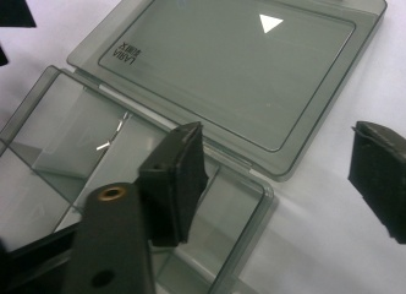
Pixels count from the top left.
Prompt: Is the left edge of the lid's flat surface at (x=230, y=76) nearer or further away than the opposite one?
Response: Further away.

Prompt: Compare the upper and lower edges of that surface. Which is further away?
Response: Upper.

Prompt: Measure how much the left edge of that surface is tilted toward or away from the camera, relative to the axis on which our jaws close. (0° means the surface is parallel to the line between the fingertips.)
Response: 16 deg away.

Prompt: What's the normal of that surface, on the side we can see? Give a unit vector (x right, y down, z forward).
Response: x=-0.45, y=-0.27, z=-0.85

